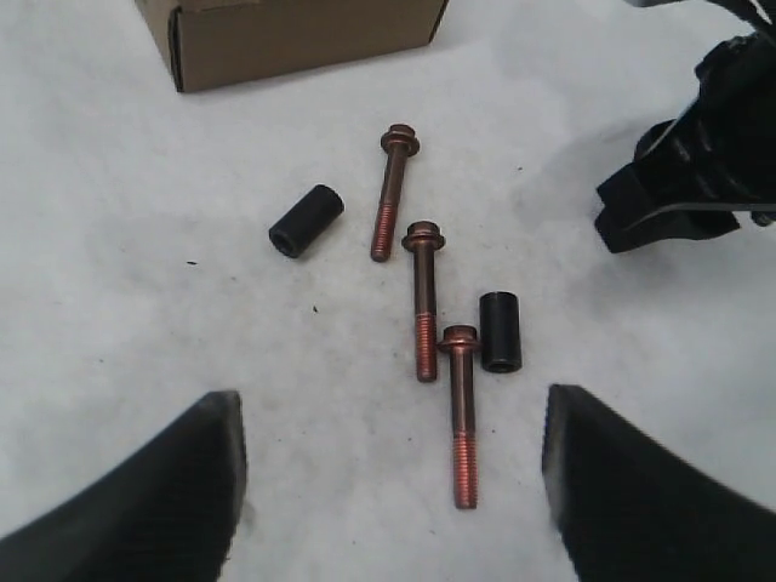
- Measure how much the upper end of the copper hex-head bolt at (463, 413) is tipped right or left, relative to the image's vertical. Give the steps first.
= Ends: upper (460, 325); lower (466, 508)
Result: left by 2 degrees
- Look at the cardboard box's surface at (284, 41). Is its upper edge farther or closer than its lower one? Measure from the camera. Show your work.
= Normal (right, down, forward): (0.44, 0.87, -0.23)
Result: closer
